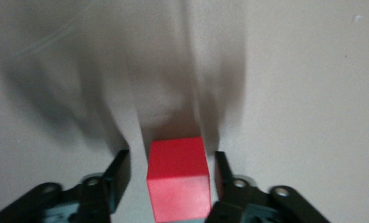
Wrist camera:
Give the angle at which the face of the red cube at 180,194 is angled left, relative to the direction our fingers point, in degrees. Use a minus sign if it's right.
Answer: -4
